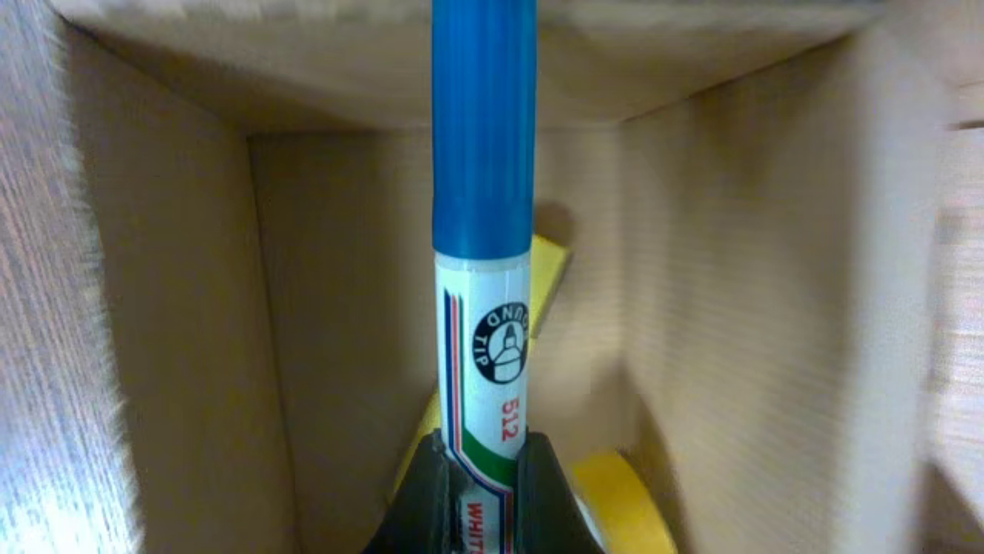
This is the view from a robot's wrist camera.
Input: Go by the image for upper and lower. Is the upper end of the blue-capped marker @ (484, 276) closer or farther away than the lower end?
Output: closer
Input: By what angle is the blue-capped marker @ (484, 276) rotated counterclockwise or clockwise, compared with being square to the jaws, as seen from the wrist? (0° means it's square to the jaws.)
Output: 0 deg
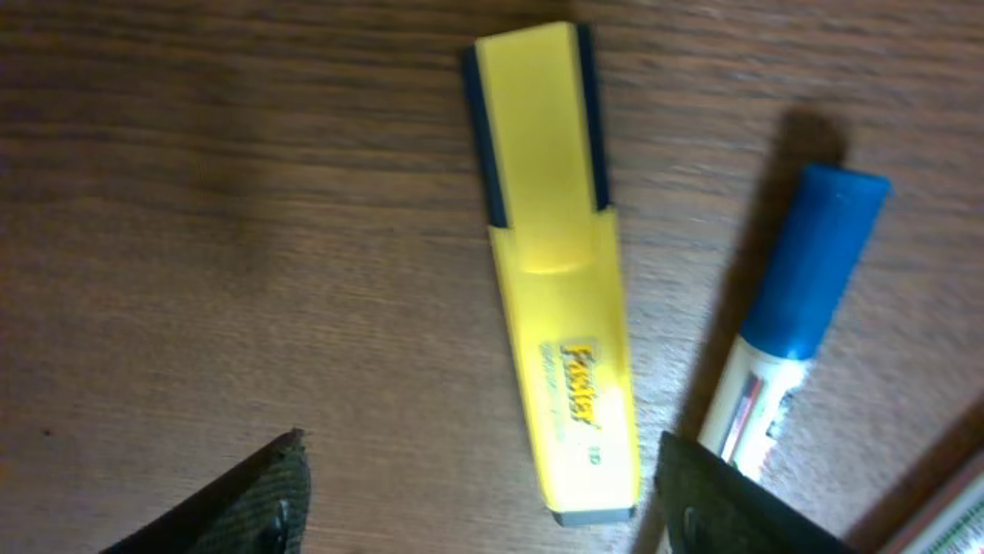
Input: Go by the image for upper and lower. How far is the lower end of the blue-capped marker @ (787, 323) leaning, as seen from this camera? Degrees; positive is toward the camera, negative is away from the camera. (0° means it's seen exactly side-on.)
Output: -19
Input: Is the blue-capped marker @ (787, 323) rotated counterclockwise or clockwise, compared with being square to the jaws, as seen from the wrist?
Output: clockwise
